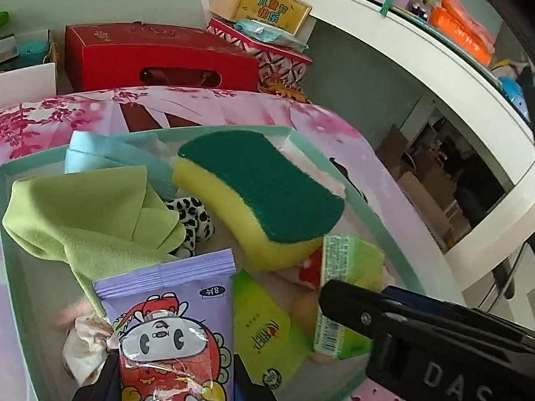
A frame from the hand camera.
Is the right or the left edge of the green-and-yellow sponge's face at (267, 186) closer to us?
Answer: left
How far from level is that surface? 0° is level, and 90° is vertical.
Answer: 4 degrees
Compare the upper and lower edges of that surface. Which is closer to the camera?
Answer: lower
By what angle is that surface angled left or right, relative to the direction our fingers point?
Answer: 7 degrees right
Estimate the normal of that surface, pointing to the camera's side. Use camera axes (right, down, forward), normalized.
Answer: [0.35, -0.72, -0.60]
